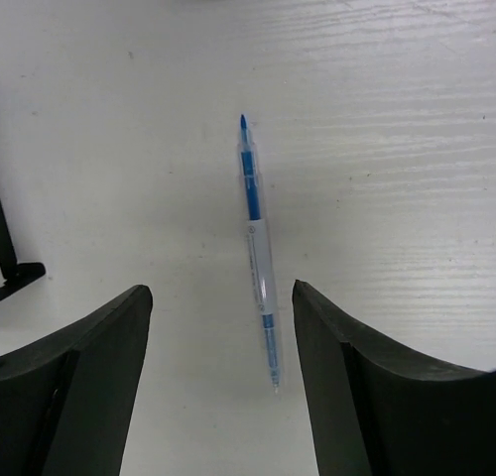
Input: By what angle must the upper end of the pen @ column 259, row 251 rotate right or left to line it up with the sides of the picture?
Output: Turn it right by 7°.
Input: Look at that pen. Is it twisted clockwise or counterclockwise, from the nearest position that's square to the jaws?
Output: Counterclockwise.
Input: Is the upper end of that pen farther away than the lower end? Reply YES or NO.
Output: NO
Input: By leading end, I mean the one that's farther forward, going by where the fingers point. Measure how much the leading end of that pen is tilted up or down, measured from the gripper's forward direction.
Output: Up by 57°.
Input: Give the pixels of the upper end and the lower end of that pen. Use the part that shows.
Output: column 242, row 115 and column 276, row 391
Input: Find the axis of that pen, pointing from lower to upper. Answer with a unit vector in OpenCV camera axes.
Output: (-0.12, -0.95, -0.29)
